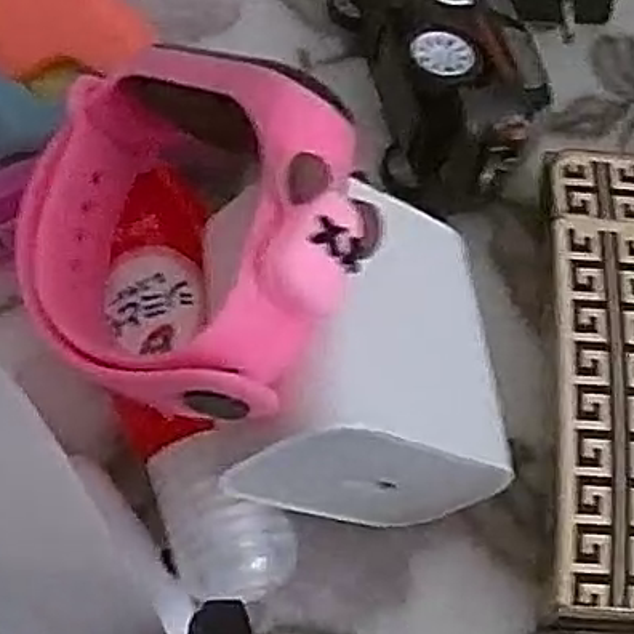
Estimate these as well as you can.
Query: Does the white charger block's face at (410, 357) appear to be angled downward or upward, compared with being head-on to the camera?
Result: up
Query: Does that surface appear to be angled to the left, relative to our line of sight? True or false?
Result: false
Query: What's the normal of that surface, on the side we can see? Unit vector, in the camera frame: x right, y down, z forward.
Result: x=0.66, y=-0.40, z=-0.63
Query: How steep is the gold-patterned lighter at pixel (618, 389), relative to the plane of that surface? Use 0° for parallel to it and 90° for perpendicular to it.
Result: 7°
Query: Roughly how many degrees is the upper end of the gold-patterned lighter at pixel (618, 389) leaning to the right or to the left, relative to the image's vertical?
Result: left by 2°
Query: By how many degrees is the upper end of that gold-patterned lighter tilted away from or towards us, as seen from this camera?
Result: away by 25°
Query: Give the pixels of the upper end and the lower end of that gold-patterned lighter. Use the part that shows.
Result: (598, 147) and (615, 632)
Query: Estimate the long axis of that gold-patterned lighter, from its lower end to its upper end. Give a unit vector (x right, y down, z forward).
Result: x=0.08, y=-0.89, z=0.45
